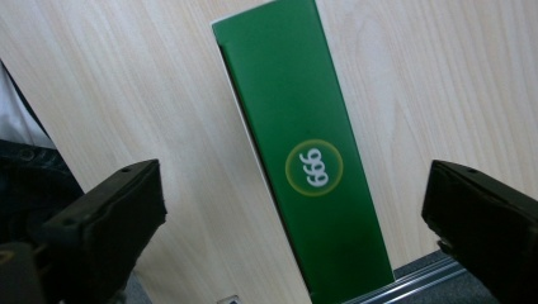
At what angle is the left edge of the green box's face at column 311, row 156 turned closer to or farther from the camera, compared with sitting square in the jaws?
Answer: 2° closer.
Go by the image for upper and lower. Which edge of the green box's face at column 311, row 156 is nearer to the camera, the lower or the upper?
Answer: Upper.
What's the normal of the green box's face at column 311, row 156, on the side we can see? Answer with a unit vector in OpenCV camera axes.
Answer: (0.05, 0.18, -0.98)
